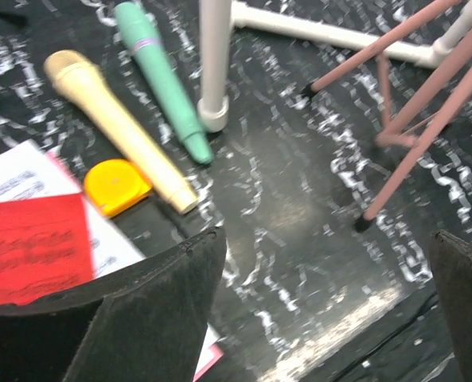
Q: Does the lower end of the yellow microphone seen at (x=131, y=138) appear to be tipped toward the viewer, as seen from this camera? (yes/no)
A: Yes
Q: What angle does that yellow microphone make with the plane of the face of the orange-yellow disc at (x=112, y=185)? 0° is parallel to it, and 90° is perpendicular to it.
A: 0 degrees
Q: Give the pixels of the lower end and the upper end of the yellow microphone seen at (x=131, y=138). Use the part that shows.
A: (x=193, y=207) and (x=54, y=52)
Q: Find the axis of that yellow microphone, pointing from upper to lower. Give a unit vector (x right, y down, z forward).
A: (0.65, 0.74, -0.17)
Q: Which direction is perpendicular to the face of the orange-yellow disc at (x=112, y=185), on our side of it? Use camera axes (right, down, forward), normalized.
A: (0.05, -0.27, -0.96)
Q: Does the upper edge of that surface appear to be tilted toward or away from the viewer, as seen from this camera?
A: Away from the viewer
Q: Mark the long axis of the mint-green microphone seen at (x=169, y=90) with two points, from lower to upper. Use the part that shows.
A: (x=207, y=163) and (x=122, y=2)
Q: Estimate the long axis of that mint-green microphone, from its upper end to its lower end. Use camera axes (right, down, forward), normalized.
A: (0.45, 0.87, -0.22)
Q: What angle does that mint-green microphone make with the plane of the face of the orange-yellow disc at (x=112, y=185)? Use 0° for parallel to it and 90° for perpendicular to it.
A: 0 degrees
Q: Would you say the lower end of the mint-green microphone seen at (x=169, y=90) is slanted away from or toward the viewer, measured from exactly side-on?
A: Toward the viewer
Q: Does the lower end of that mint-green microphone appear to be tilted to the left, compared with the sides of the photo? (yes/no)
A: No
